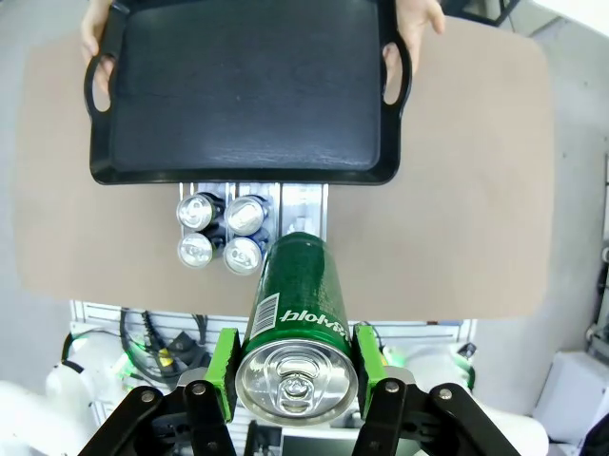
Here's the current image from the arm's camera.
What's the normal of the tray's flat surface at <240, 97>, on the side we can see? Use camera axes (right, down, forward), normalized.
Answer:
x=-0.01, y=0.13, z=-0.99
